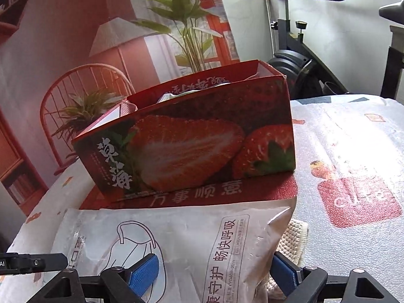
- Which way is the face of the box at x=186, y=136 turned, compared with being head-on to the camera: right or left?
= left
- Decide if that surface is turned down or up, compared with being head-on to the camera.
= down
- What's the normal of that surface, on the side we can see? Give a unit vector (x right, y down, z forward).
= (-0.12, 0.48, -0.87)
